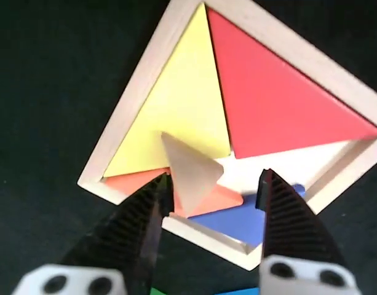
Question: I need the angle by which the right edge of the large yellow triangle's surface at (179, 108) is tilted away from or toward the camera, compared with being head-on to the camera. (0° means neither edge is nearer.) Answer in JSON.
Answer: {"direction": "toward", "degrees": 1}

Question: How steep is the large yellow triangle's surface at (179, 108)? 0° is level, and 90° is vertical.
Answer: 2°

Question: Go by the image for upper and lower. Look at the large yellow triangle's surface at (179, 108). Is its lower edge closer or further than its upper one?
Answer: Further

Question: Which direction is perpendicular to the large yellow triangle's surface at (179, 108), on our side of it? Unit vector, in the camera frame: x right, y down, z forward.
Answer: [0.01, 0.51, -0.86]

